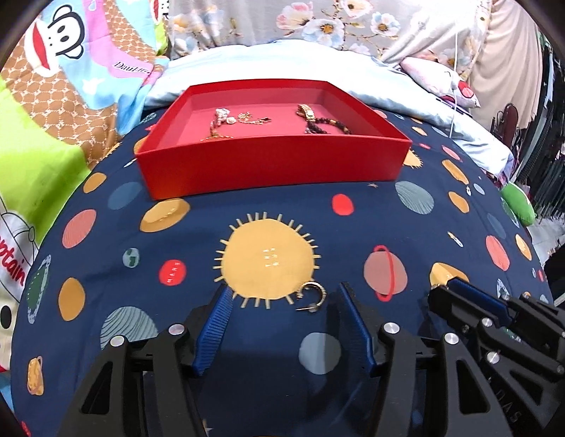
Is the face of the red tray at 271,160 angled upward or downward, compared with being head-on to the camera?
downward
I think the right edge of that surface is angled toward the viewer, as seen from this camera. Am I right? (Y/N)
N
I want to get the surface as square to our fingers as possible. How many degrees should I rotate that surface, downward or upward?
turn it upward by 37 degrees
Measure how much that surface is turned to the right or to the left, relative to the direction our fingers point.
to the right by 13 degrees
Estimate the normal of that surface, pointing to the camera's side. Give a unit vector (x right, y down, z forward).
x=0.18, y=0.75, z=-0.64
